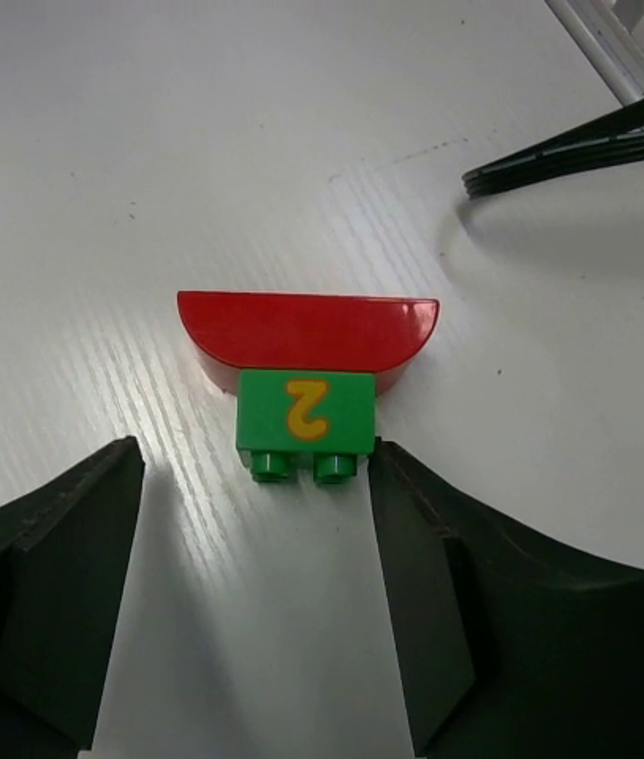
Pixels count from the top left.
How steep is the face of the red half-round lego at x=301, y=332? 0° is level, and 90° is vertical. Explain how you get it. Normal (right, down, forward): [0.05, -0.23, -0.97]
Up: [0.08, -0.26, -0.96]
Result: 3 degrees
